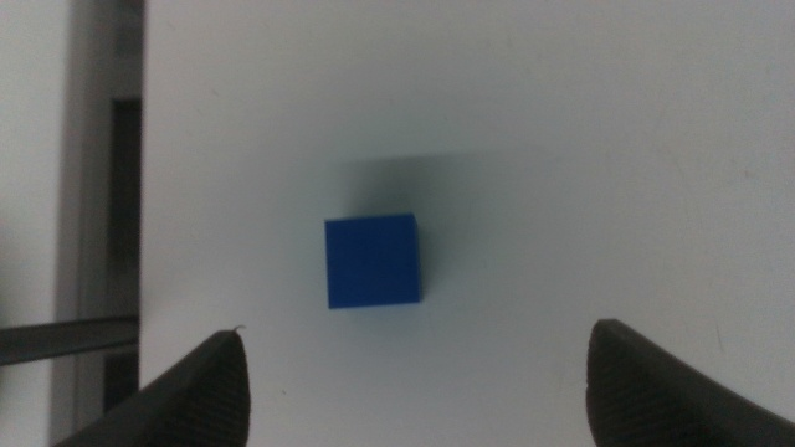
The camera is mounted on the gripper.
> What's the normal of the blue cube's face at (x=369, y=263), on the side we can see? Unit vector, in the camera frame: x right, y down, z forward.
[-0.06, -0.10, -0.99]
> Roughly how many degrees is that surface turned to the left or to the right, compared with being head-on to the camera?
left by 6 deg
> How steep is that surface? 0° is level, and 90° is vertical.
4 deg
